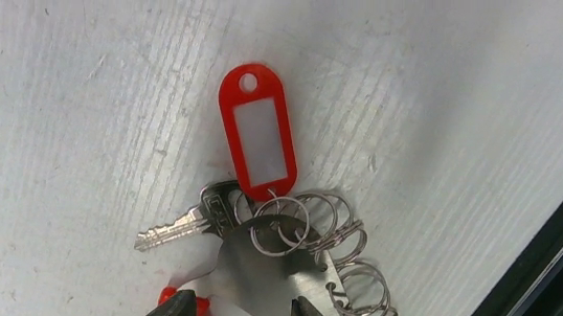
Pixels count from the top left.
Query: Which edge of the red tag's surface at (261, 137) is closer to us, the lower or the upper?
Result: upper
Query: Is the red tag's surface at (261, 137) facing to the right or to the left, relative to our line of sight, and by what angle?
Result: 5 degrees right
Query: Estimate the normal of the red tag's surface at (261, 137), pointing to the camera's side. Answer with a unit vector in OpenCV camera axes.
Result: (0.12, 0.24, -0.96)
